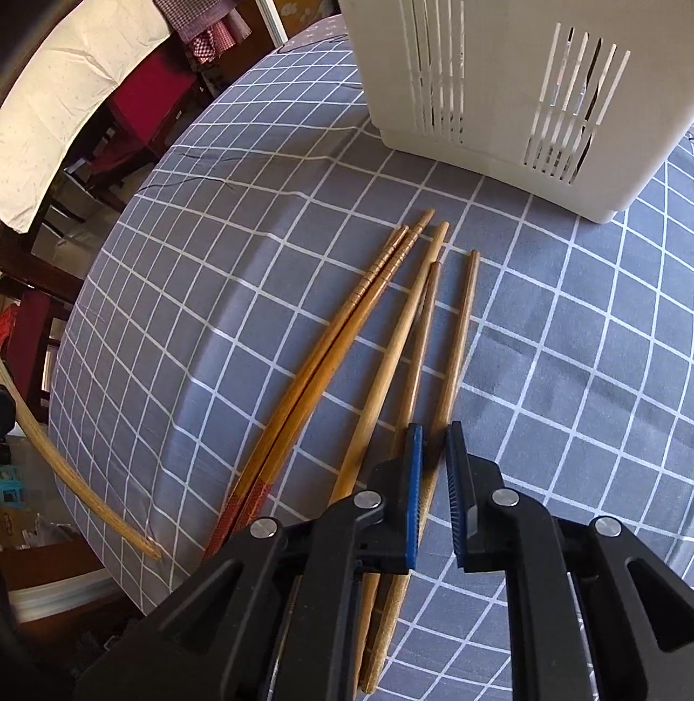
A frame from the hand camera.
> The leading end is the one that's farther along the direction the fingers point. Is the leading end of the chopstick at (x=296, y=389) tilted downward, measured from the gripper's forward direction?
No
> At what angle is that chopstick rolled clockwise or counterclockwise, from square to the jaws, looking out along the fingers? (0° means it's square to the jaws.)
34° CW
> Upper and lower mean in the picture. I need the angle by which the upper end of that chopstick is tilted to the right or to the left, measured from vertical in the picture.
31° right
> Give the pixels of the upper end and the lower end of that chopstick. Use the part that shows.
(x=406, y=226) and (x=209, y=560)
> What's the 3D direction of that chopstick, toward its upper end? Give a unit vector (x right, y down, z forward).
(0.54, -0.84, 0.03)
